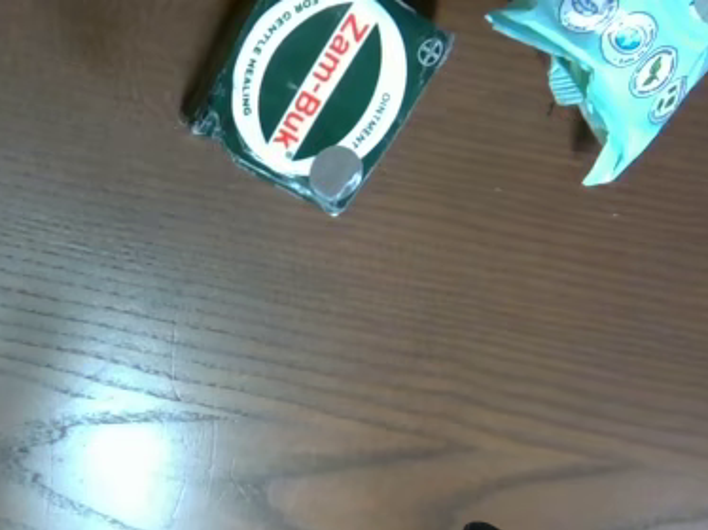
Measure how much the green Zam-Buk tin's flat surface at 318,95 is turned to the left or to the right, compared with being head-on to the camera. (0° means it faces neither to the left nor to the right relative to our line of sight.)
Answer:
Right by 14 degrees
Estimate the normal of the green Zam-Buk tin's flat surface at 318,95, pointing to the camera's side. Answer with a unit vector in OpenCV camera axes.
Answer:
x=0.28, y=0.36, z=-0.89
